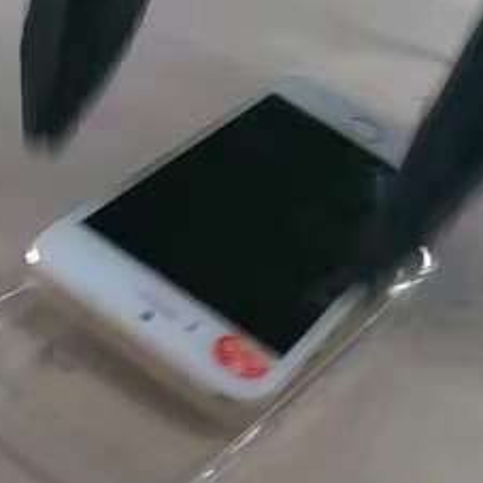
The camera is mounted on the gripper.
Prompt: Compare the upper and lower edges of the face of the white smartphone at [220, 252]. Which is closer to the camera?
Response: lower

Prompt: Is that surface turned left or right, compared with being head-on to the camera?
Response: right

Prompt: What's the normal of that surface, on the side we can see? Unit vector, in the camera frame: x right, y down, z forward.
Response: (0.28, -0.77, -0.57)

